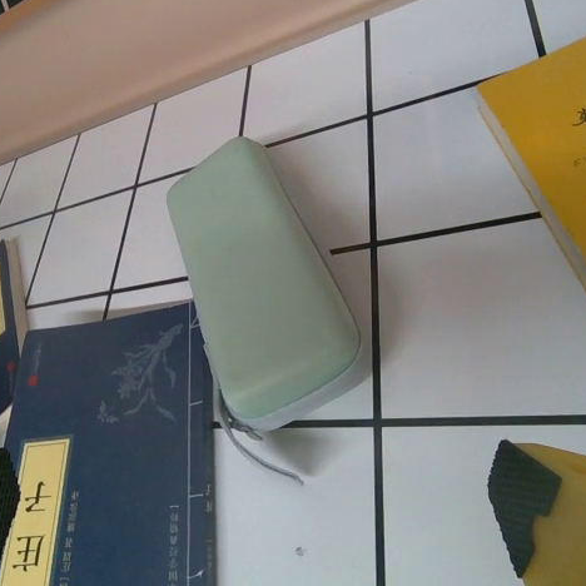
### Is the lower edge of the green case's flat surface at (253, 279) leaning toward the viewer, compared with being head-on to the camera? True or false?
True.

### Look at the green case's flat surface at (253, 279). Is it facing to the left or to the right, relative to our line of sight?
To the left.

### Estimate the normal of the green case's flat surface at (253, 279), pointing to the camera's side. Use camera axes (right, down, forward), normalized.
x=-0.40, y=-0.42, z=-0.82

